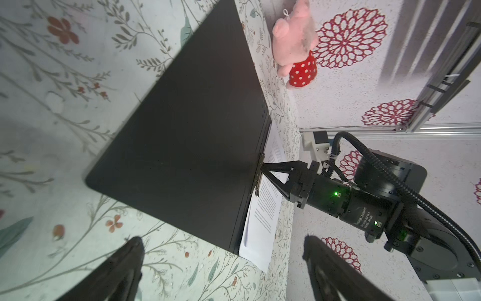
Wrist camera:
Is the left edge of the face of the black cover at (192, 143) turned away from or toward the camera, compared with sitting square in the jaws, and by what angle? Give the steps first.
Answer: Normal (right, down, forward): x=0.88, y=0.02, z=-0.47
Line between the fingertips: x=1.00, y=0.00, z=0.09
Result: 57 degrees toward.
